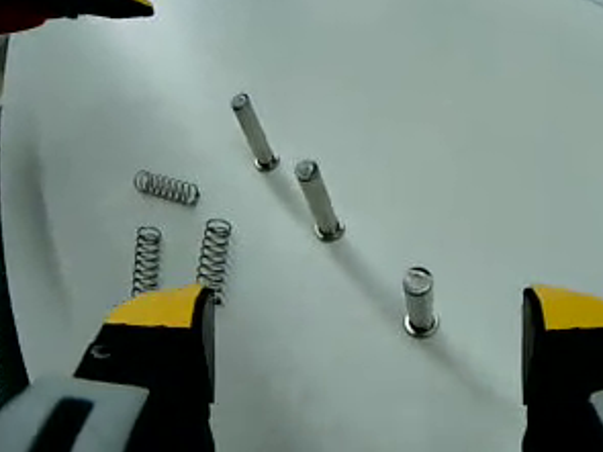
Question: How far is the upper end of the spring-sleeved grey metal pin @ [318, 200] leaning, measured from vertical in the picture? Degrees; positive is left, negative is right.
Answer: 21

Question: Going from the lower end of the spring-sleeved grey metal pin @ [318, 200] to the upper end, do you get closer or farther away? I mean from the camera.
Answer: Closer.

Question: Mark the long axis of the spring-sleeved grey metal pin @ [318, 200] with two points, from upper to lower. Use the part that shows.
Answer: [303, 160] and [333, 239]

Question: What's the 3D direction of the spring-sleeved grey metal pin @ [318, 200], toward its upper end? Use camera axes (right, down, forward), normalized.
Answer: x=-0.24, y=-0.53, z=-0.82

